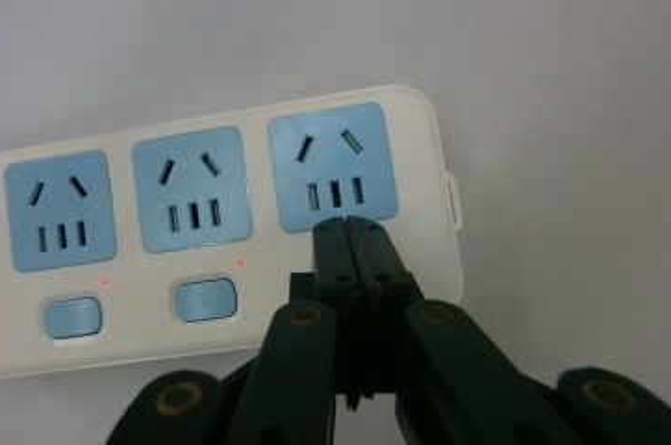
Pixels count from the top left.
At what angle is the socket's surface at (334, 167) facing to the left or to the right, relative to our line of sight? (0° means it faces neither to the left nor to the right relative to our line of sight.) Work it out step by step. Normal (right, down, forward): x=-0.02, y=-0.05, z=-1.00
Result: 1° left
